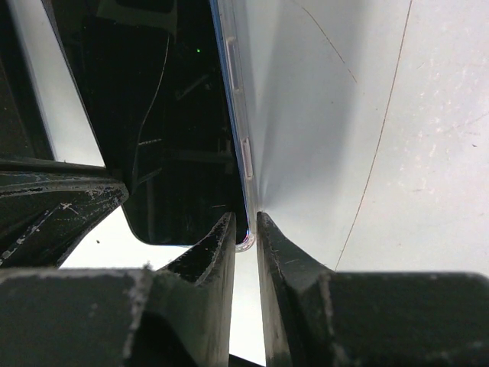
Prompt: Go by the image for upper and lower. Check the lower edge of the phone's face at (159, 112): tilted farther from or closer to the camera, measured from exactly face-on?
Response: farther

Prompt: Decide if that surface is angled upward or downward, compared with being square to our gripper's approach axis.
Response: up

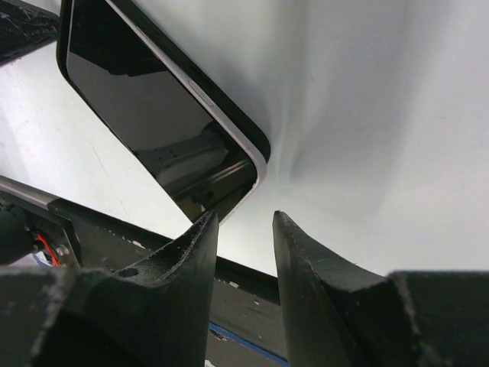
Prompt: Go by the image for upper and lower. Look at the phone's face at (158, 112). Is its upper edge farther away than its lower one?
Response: no

